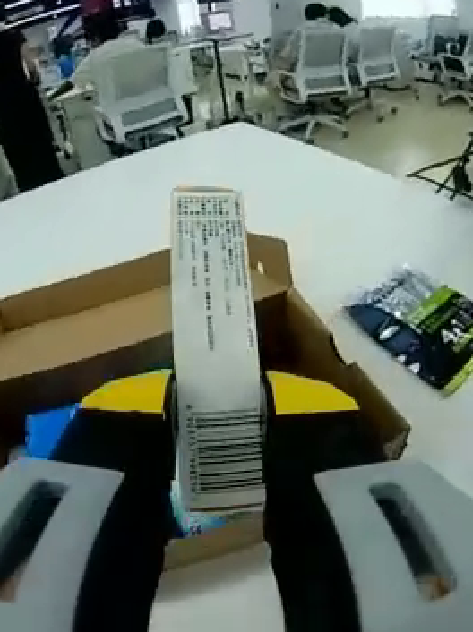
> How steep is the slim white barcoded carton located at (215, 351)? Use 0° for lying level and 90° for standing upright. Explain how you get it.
Ends: upper (204, 187); lower (228, 511)
Axis, lower to upper (right, down, forward): [-0.09, -0.97, 0.24]
Up: [-0.14, -0.70, -0.70]
Result: 31 degrees
